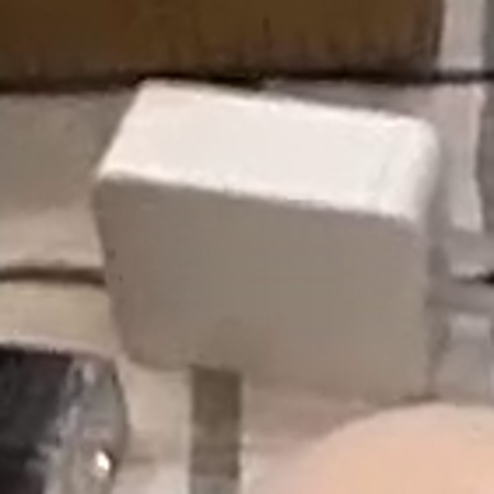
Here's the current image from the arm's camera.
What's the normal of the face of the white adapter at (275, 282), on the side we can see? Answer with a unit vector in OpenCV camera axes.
x=-0.27, y=0.68, z=-0.68
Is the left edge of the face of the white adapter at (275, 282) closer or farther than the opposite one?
Farther.
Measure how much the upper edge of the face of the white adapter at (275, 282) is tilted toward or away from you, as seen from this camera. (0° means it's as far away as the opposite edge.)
46° toward.
